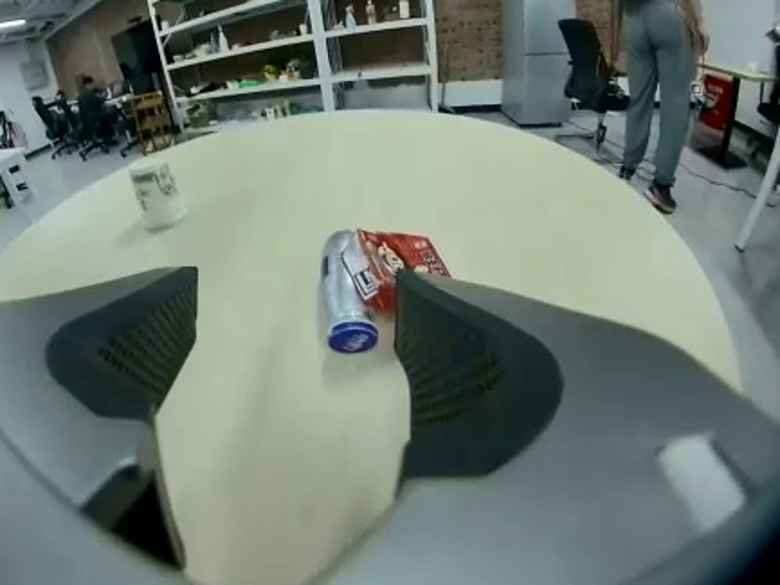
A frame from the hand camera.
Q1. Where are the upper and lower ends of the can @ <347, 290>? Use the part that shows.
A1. <341, 231> and <353, 353>

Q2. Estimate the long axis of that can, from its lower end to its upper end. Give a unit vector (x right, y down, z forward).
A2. (-0.18, -0.89, 0.42)

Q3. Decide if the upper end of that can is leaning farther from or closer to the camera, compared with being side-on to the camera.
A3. Farther from the camera.

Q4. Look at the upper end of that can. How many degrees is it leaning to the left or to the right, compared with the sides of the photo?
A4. To the left by 5 deg.

